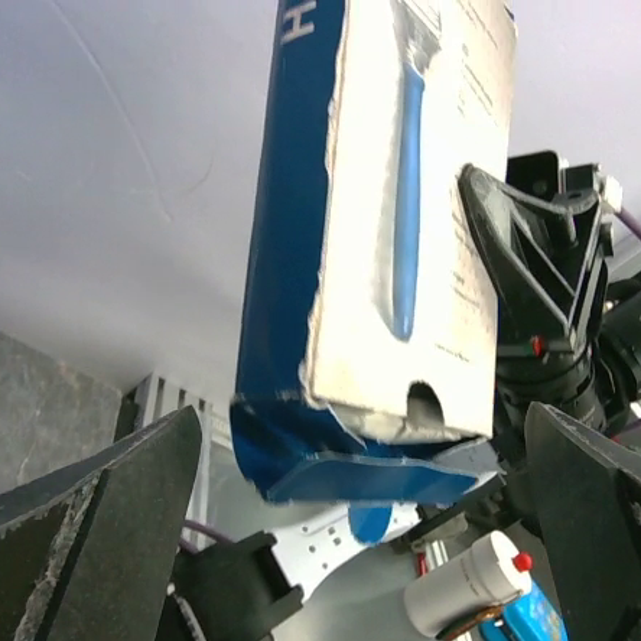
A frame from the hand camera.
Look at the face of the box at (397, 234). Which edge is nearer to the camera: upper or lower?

lower

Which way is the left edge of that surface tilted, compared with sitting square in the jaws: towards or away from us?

towards

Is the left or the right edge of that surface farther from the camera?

right

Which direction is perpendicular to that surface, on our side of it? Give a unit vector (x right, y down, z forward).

x=0.76, y=-0.07, z=-0.65

